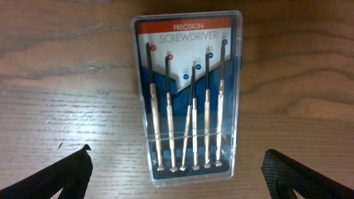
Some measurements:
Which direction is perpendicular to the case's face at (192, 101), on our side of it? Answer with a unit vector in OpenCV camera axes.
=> x=0.11, y=0.30, z=-0.95
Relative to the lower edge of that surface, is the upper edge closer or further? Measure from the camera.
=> Closer
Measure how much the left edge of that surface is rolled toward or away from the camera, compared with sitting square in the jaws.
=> Toward by 6°
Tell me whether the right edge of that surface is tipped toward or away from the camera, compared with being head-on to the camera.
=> Away
